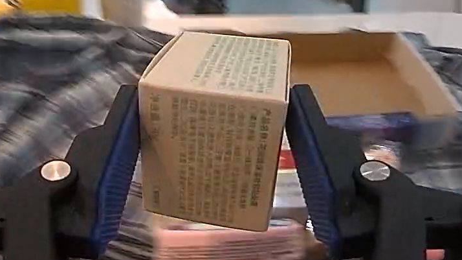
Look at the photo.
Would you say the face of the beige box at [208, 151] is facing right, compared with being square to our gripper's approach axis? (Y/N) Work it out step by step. Normal (right, down, forward): x=-0.12, y=0.45, z=-0.88
Fingers: x=-0.05, y=-0.58, z=0.82
Result: N
